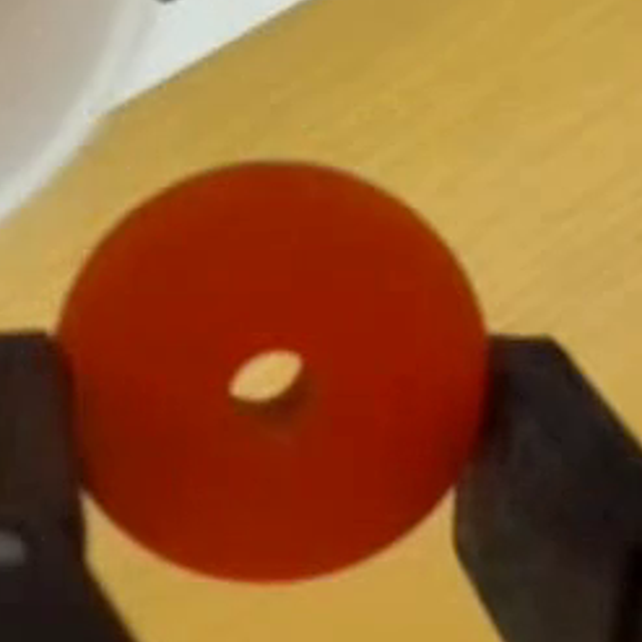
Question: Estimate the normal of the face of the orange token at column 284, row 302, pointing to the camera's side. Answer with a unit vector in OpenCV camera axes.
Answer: (0.21, 0.25, -0.95)

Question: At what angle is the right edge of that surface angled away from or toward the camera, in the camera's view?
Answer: away by 11°

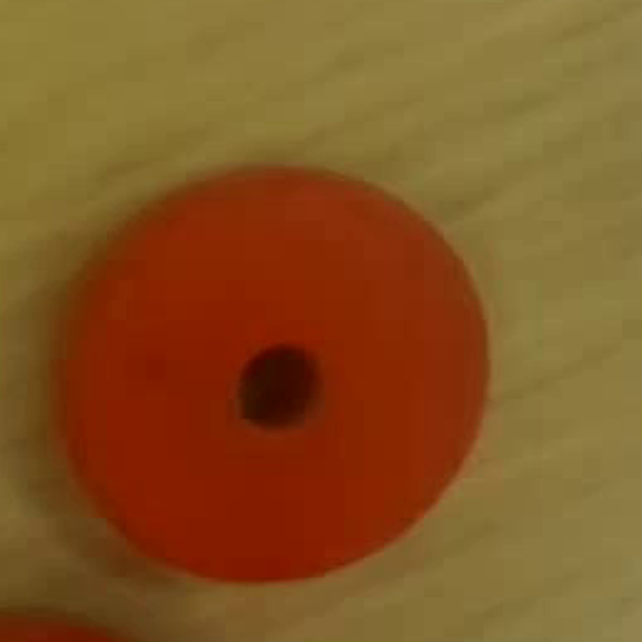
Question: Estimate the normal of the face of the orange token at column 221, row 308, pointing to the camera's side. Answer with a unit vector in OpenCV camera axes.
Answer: (0.27, 0.16, -0.95)

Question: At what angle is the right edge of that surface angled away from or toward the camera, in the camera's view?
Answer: away by 13°

